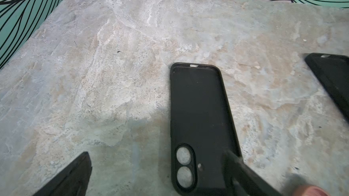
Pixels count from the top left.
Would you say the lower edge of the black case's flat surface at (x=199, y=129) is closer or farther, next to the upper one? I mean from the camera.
Closer

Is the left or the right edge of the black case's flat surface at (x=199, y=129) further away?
The right edge

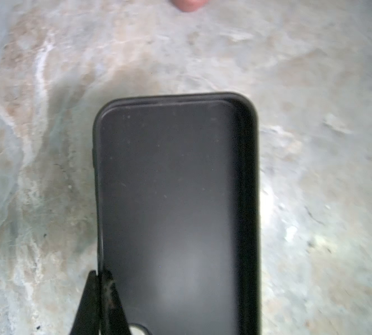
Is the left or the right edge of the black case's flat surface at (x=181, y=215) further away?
The right edge

